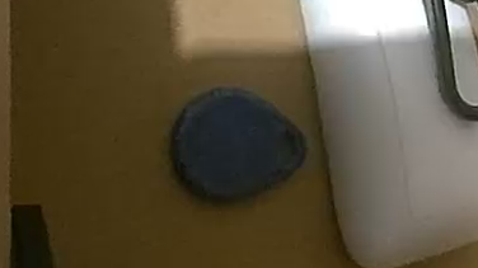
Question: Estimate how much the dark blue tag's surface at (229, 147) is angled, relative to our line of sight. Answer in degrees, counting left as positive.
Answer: -19

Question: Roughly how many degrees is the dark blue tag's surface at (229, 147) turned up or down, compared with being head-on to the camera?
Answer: 1 deg down

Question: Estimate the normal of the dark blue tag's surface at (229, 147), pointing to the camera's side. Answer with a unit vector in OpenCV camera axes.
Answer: (0.34, 0.00, -0.94)

